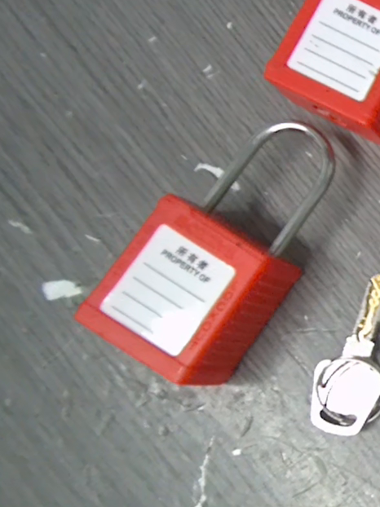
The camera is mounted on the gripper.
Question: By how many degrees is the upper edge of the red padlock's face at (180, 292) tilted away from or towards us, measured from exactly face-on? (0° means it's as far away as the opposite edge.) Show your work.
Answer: Normal (right, down, forward): (-0.57, -0.19, -0.80)
Result: 10° away from us

